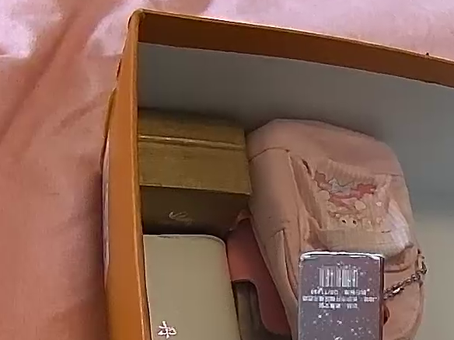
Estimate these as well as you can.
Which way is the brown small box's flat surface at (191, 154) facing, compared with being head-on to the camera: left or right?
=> right
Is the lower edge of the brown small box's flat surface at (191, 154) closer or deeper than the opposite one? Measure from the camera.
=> closer
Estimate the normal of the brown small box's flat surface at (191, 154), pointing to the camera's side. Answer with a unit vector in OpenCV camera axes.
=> (0.30, -0.52, -0.80)
